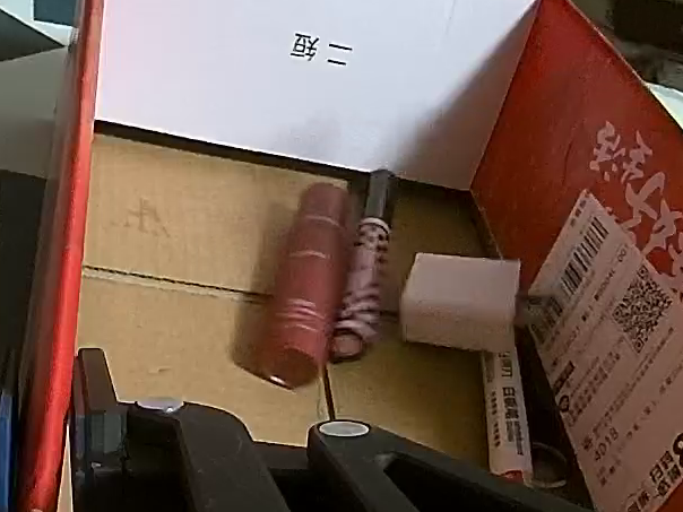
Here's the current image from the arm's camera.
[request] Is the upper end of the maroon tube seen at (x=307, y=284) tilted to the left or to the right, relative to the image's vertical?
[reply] Right.
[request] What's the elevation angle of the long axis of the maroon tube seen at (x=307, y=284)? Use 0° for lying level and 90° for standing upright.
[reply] 1 degree.
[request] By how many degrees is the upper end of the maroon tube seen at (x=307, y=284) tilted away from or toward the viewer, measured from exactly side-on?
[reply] Away by 51 degrees.
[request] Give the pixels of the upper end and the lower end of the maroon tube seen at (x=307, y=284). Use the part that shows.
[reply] (x=327, y=182) and (x=284, y=386)
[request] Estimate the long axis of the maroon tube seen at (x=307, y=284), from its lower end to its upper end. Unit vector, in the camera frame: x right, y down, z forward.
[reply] x=0.09, y=-0.61, z=0.79
